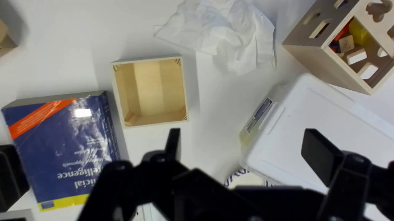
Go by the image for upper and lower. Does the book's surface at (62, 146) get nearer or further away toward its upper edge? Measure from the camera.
nearer
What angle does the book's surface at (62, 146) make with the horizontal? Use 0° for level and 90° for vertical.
2°
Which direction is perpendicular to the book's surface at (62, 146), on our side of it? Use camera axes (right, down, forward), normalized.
x=0.14, y=0.28, z=-0.95
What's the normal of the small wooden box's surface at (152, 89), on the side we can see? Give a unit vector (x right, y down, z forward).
x=0.10, y=0.29, z=-0.95
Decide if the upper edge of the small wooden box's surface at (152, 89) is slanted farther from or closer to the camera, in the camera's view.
closer to the camera
